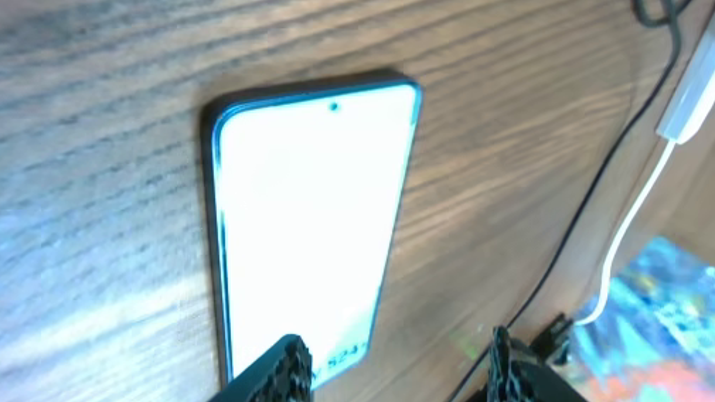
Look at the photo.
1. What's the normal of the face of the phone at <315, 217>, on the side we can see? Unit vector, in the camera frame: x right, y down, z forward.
x=0.58, y=0.53, z=-0.61
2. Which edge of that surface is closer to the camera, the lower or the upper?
The upper edge.
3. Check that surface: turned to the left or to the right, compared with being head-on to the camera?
To the right.
